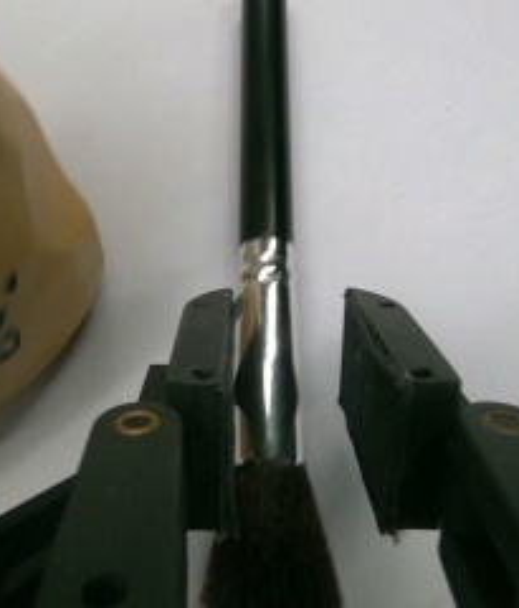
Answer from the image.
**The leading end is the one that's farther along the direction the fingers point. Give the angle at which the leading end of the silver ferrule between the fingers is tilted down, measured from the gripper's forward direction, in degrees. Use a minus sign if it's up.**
-51

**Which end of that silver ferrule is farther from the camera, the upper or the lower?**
the upper end

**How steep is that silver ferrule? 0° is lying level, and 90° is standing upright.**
5°

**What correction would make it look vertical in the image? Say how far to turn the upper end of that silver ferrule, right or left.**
0°

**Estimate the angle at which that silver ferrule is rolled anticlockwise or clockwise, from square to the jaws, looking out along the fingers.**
clockwise by 2°

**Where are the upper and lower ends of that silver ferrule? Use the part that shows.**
x=268, y=239 and x=266, y=462

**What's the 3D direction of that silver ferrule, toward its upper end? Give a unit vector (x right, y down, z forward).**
x=0.01, y=-0.93, z=0.37

